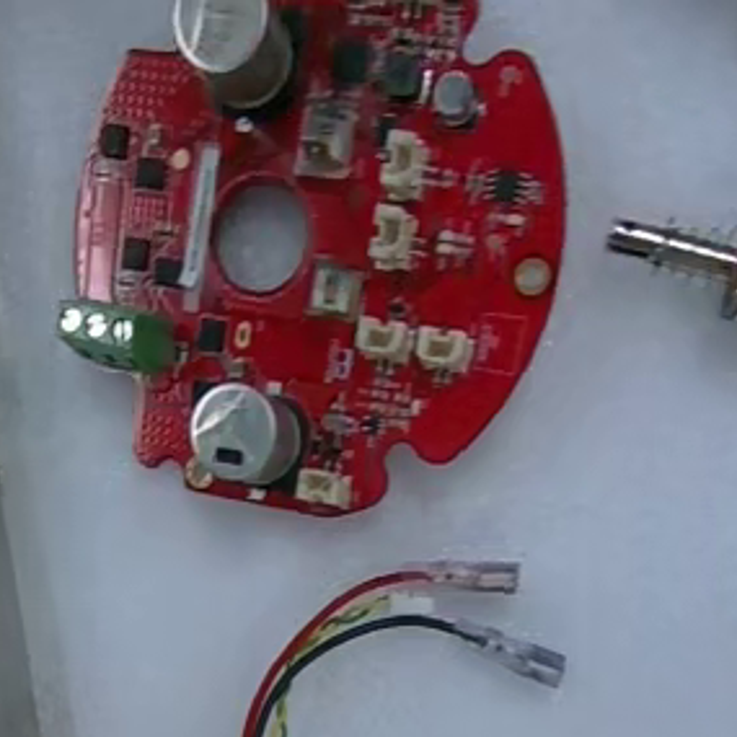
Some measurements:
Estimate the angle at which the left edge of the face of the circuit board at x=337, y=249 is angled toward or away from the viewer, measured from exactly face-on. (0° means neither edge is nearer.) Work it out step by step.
Normal (right, down, forward): x=-0.25, y=-0.16, z=-0.95
Result: Away by 17 degrees.
